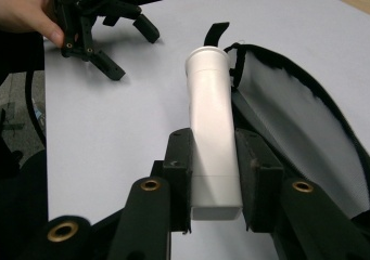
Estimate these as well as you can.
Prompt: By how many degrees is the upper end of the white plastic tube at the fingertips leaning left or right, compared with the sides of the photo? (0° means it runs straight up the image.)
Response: left by 3°

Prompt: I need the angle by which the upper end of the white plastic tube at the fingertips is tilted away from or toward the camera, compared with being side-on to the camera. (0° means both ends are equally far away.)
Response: away by 36°

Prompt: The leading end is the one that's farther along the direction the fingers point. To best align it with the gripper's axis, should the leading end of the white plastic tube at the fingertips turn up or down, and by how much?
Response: turn it down by 40°

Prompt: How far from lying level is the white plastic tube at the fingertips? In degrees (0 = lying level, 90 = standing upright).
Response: 7°

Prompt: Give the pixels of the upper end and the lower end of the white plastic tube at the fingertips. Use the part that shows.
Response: [206, 46] and [216, 219]

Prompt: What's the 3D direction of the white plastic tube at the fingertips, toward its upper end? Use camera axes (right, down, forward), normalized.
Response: (0.01, -0.85, 0.53)

